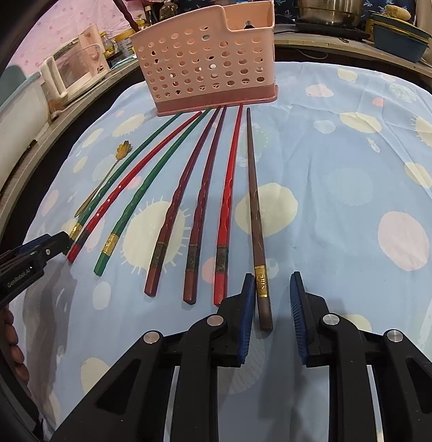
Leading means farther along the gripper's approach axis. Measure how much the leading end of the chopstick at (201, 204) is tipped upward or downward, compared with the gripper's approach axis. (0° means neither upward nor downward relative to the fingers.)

upward by 45 degrees

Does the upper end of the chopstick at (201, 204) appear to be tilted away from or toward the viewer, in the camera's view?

away from the viewer

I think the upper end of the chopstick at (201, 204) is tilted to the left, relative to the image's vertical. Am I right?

nope

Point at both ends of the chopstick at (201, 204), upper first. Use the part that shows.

(225, 106) and (189, 304)

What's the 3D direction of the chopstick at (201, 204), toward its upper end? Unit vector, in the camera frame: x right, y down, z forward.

(0.10, -0.84, 0.53)

